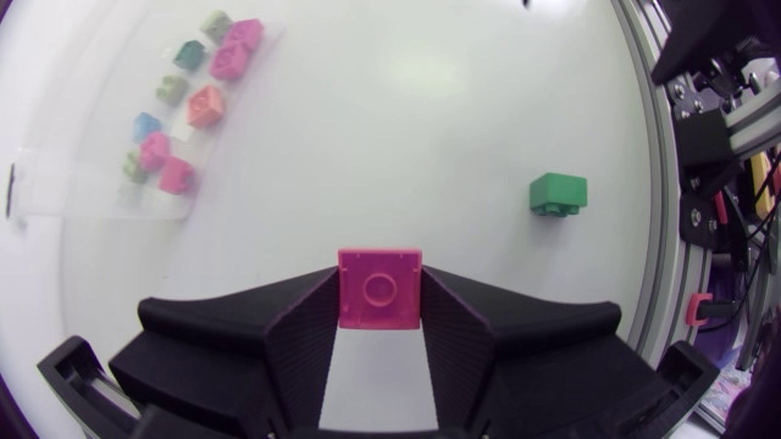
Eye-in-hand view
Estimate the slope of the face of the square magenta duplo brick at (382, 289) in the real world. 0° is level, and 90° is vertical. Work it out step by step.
Normal (right, down, forward): (0.01, 0.00, -1.00)
Up: (-0.10, -0.11, -0.99)
Result: 9 degrees
